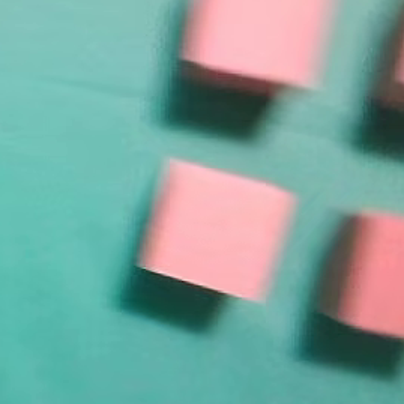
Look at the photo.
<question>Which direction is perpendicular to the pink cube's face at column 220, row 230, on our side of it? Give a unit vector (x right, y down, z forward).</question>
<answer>[0.10, 0.03, -0.99]</answer>
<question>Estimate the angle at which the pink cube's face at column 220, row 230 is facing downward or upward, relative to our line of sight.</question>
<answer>Downward by 4 degrees</answer>
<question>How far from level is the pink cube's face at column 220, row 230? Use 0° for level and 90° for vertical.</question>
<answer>1 degree</answer>
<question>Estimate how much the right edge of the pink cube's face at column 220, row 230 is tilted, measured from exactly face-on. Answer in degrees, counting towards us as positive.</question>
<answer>-7</answer>
